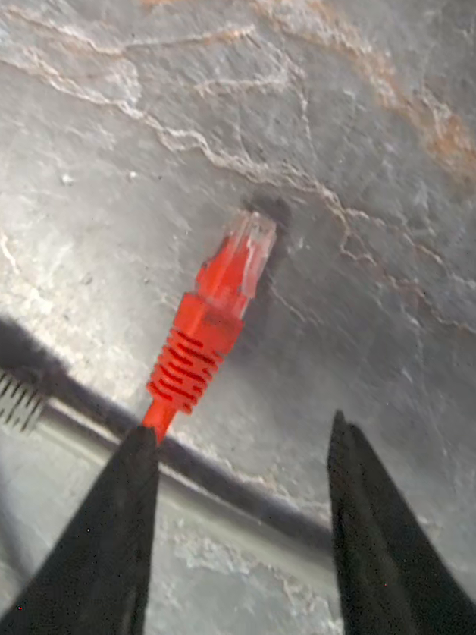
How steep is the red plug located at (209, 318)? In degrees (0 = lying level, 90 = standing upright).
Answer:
14°.
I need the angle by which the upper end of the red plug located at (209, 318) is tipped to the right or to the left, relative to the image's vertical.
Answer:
26° right.
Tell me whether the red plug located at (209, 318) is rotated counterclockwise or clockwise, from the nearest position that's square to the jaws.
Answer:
CW.
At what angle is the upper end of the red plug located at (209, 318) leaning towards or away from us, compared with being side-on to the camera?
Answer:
5° towards.
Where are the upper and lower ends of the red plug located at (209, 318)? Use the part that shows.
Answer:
(260, 213) and (152, 436)
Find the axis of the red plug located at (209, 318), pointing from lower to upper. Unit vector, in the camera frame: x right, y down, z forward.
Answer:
(0.46, -0.88, -0.06)
